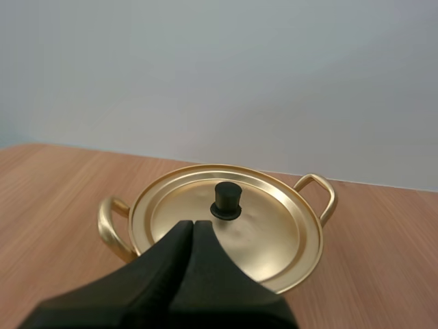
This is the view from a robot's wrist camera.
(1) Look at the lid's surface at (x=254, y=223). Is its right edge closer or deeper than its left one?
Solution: deeper
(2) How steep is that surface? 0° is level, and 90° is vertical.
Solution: 2°
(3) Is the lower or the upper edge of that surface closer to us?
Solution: lower
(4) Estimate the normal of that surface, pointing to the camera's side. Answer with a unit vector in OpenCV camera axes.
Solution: [0.12, -0.87, -0.48]
